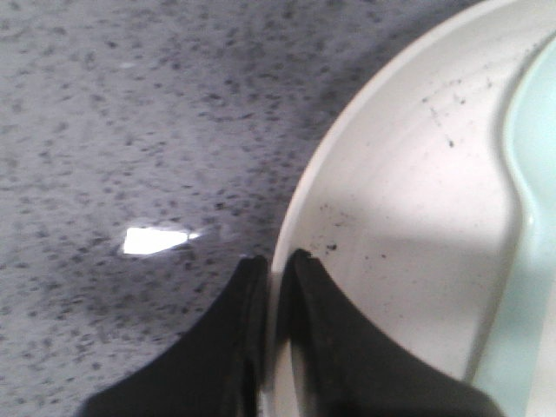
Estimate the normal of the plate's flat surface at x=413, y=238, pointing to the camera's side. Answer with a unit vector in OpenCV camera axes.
[0.04, 0.17, -0.98]
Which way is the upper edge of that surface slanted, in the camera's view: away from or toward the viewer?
toward
